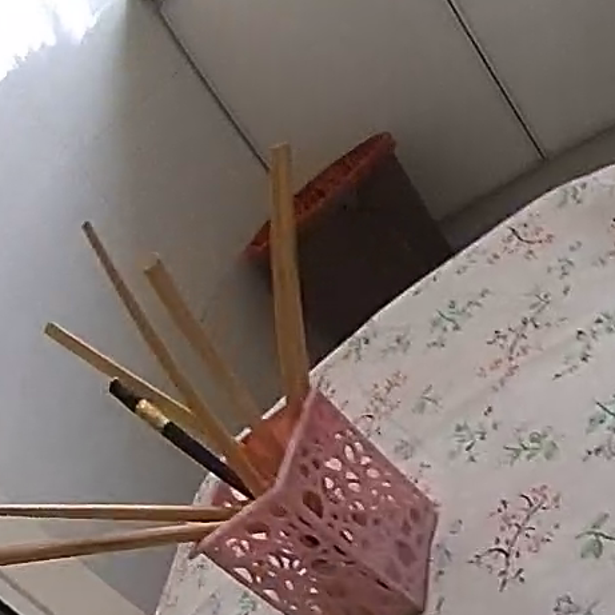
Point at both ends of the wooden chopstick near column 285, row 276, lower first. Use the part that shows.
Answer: column 300, row 409 and column 280, row 143
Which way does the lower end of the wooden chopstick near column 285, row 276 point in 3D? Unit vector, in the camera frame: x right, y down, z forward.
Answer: [0.15, 0.99, -0.07]
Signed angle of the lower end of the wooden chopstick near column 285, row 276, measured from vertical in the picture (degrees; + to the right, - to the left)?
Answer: 4
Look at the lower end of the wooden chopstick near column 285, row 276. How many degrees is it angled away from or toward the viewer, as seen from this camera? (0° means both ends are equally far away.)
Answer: Toward by 6°
